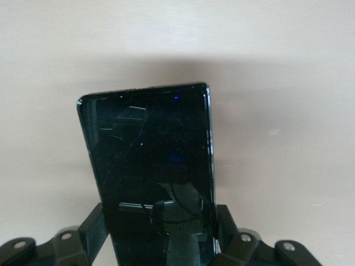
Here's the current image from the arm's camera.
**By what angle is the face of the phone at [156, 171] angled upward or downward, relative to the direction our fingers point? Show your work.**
Normal (right, down, forward): x=-0.04, y=0.29, z=-0.95
Fingers: x=0.00, y=-0.11, z=0.99
Result: Down by 11°

